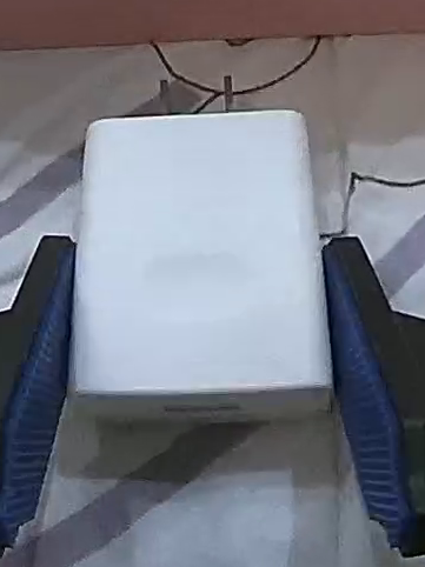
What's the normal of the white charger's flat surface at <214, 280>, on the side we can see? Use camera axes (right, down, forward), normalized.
(-0.13, -0.40, -0.91)
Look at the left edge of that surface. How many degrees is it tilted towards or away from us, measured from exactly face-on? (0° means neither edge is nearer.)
Away by 8 deg.
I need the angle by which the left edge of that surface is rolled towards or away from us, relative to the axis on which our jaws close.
Away by 9 deg.
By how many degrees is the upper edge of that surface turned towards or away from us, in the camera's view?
Away by 24 deg.
